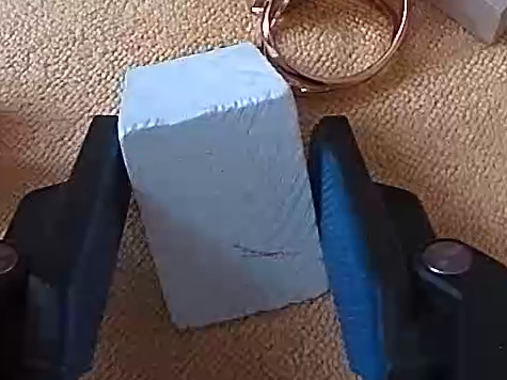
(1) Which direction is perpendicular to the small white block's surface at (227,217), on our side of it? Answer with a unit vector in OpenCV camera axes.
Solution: x=0.10, y=0.36, z=-0.93
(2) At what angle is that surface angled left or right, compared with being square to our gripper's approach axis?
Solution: 3 degrees right.
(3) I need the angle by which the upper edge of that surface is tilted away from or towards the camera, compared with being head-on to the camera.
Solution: 24 degrees towards.
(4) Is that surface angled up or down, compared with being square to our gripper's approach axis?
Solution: Up.
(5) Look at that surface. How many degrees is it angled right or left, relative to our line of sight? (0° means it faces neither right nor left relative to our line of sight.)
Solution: 4 degrees right.
